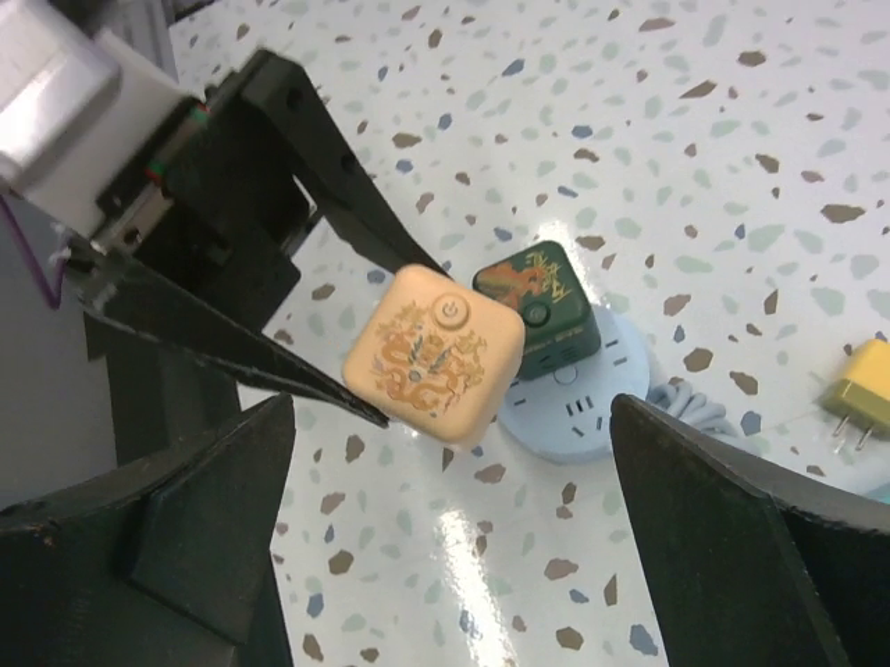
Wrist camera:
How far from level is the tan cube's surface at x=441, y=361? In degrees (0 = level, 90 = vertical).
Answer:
9 deg.
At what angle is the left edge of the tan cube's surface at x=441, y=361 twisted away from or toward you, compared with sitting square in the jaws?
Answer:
4 deg away.
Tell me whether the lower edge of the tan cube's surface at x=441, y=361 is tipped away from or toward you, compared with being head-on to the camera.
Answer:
Toward.
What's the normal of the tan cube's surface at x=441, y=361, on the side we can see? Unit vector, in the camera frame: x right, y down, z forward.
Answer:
(-0.09, -0.28, -0.96)
